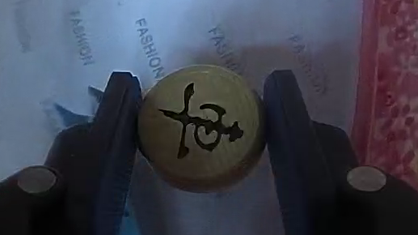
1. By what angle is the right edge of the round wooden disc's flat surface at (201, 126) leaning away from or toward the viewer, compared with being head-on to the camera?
toward by 7°
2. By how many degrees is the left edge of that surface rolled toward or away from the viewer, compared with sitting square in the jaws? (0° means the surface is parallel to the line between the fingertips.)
away by 7°
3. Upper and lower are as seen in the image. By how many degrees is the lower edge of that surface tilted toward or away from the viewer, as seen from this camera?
toward by 13°
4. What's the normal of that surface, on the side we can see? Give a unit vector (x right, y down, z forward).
(-0.11, -0.24, -0.96)
